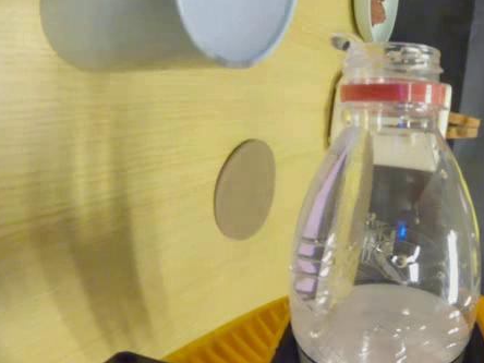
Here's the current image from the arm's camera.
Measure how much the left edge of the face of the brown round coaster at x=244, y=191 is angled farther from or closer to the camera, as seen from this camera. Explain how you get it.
Normal (right, down, forward): (0.79, 0.24, -0.56)
Result: 56° closer to the camera.

